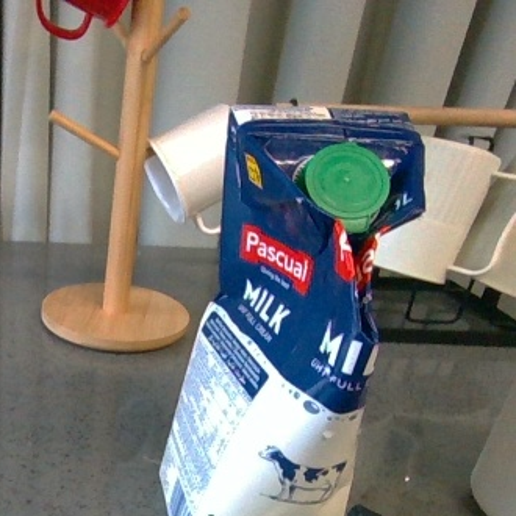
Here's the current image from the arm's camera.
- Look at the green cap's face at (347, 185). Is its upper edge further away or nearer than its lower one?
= Further away
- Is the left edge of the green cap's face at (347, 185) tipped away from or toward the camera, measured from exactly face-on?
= Toward the camera
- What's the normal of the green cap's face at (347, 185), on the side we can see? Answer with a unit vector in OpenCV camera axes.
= [0.19, -0.45, -0.87]
